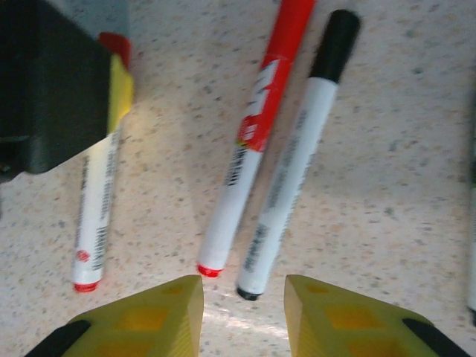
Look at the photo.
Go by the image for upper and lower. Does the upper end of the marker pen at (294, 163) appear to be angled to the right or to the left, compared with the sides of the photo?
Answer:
Right.
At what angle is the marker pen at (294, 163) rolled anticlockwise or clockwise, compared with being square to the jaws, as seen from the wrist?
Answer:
20° clockwise.
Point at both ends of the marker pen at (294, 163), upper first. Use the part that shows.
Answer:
(347, 10) and (246, 299)
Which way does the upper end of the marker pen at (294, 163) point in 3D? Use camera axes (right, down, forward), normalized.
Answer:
(0.31, -0.94, -0.12)
